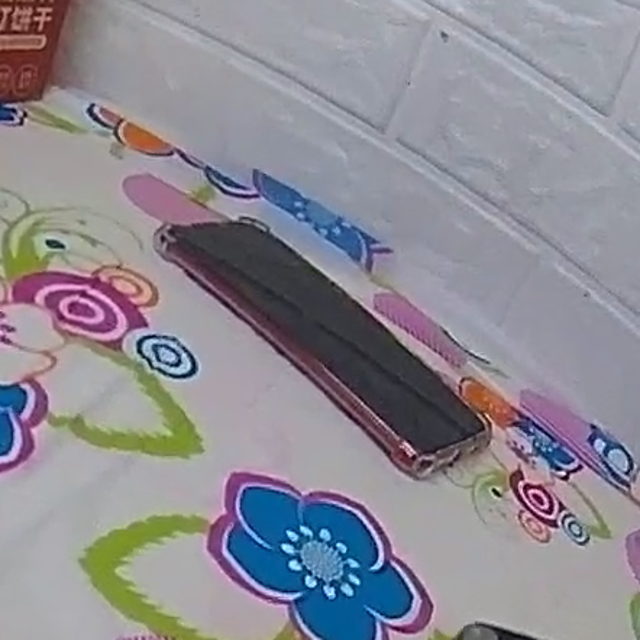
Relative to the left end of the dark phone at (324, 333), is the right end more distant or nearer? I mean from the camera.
Nearer

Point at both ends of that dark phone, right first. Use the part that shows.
(467, 464) and (172, 213)

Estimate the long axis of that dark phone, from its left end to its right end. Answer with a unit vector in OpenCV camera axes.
(0.74, 0.58, -0.35)

